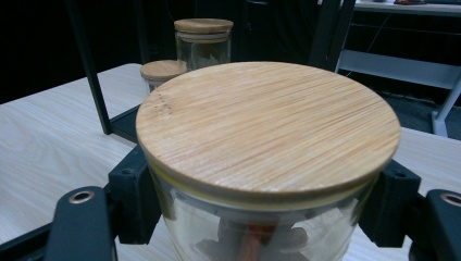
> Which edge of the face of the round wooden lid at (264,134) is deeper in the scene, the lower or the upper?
Upper.
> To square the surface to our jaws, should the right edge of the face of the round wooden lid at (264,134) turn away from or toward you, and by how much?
0°.
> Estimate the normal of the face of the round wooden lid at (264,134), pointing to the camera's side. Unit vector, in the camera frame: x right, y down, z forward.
[0.00, -0.81, -0.59]
